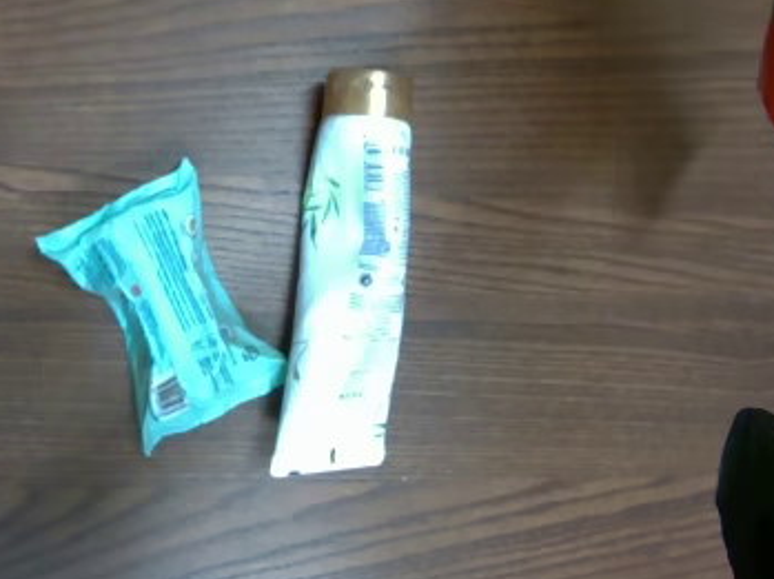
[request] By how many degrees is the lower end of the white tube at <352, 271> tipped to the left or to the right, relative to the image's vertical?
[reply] Left by 6°
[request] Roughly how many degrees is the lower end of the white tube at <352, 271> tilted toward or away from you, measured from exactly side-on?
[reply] Away by 4°
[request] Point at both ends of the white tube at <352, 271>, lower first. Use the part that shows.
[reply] <331, 483> and <372, 70>
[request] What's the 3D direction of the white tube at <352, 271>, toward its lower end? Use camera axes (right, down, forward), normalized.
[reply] [-0.10, 0.99, 0.09]
